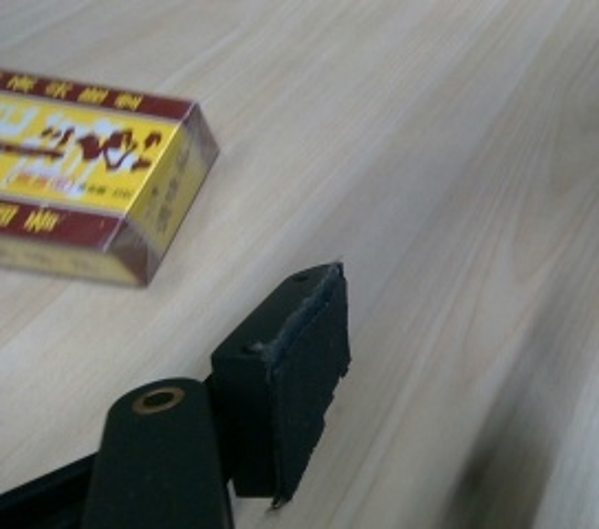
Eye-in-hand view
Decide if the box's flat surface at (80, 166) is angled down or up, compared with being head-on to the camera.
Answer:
up
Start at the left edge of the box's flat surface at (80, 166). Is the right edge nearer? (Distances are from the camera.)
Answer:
yes
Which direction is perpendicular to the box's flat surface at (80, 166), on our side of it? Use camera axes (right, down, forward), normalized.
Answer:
(-0.17, -0.49, -0.85)
